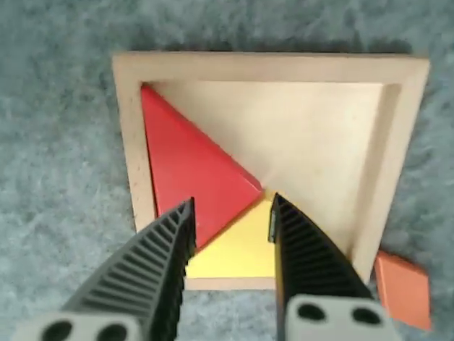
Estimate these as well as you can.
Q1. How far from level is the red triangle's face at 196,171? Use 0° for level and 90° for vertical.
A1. 1°.

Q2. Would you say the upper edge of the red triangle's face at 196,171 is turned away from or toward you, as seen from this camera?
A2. Toward.

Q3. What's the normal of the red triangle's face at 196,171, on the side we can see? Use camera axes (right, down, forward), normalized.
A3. [-0.01, 0.44, -0.90]

